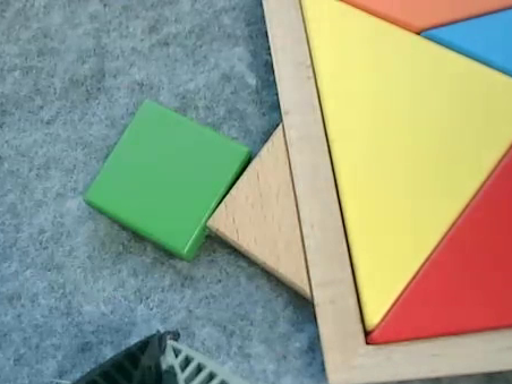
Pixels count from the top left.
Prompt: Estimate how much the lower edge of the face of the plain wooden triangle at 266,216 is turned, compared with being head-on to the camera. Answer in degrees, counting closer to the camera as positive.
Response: 15

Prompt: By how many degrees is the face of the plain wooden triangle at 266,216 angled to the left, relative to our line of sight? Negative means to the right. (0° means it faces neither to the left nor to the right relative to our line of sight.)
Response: 3

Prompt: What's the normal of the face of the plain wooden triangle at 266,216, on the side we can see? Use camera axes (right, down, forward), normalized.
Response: x=-0.06, y=-0.31, z=-0.95

